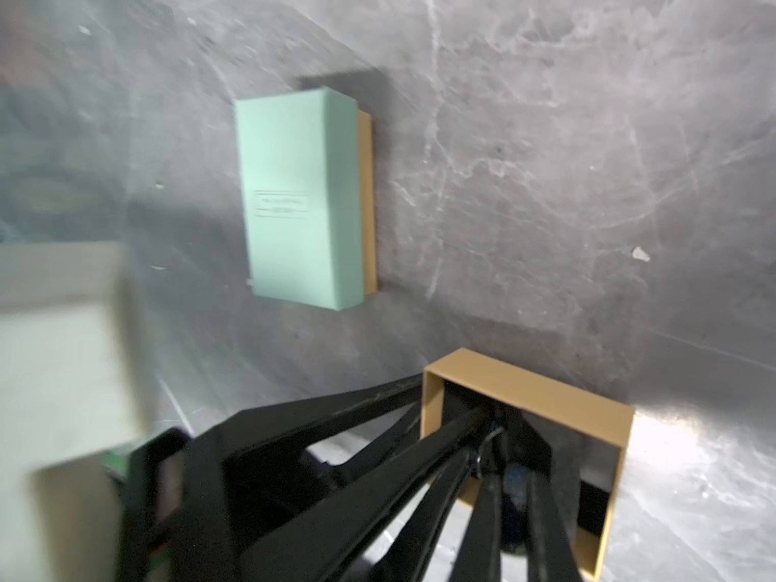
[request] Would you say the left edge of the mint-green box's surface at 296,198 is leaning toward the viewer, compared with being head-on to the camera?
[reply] nope
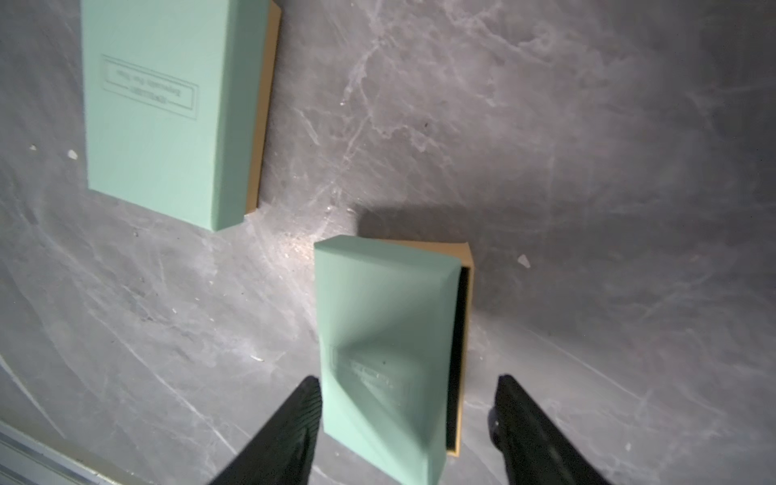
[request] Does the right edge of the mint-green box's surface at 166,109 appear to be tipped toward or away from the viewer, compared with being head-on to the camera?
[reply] toward the viewer
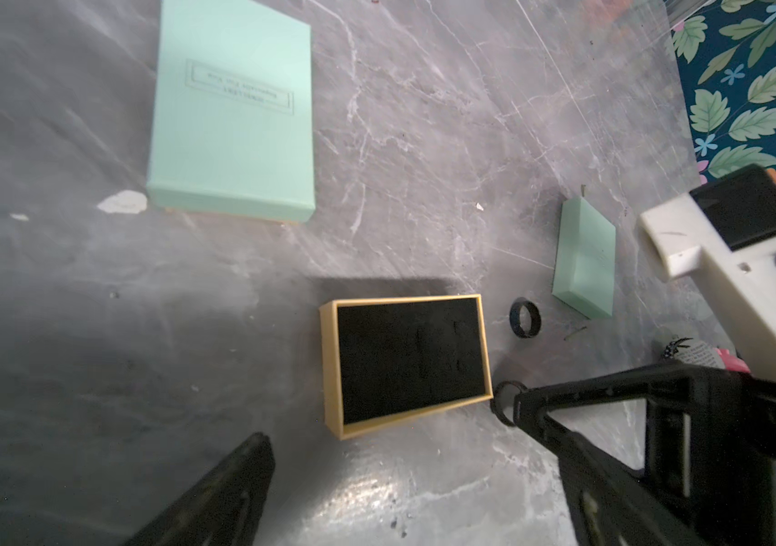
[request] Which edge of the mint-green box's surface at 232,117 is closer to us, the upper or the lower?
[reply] the lower edge
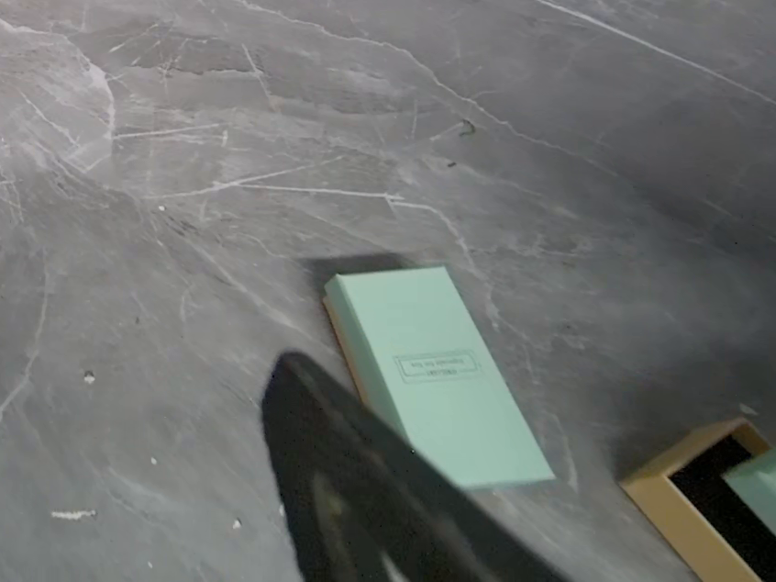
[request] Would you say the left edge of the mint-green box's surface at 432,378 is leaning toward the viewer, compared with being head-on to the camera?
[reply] yep
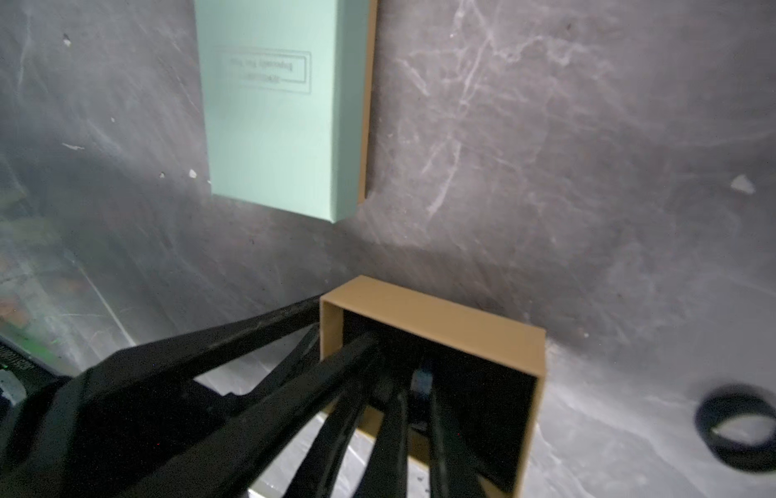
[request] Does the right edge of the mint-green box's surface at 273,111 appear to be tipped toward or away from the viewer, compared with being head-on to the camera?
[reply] toward the viewer
